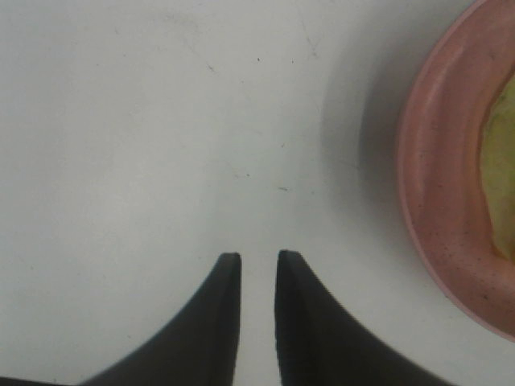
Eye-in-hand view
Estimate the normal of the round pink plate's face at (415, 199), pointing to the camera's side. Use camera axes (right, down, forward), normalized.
[-0.07, 0.11, -0.99]
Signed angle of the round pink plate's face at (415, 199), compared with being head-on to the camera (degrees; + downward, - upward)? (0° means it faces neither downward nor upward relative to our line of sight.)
7
